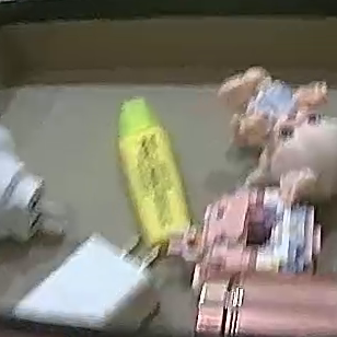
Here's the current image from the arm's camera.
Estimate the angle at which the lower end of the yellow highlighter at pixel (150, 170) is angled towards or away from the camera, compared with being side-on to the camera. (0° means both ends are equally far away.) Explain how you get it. Ends: lower (168, 242); upper (132, 98)
Axis, upper to lower (right, down, forward): (0.19, 0.68, -0.70)
Result: towards by 46°
